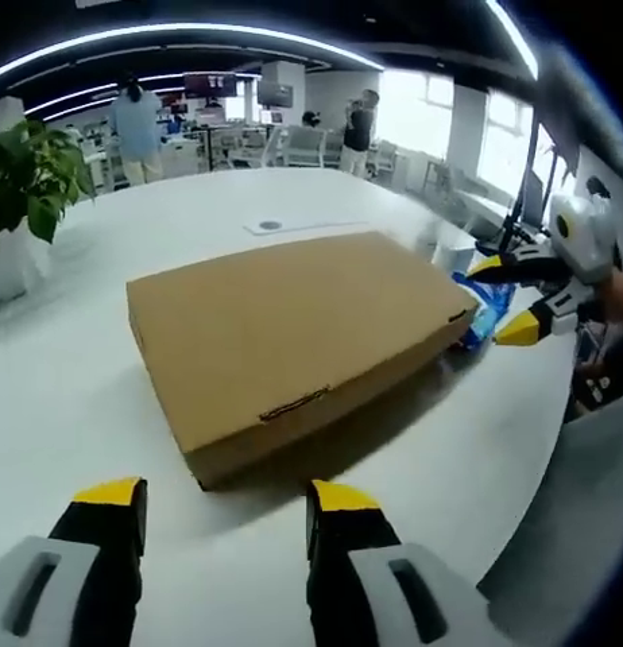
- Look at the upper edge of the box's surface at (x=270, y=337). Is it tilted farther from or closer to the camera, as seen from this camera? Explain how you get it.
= Normal (right, down, forward): (0.17, -0.74, -0.65)
Result: farther from the camera
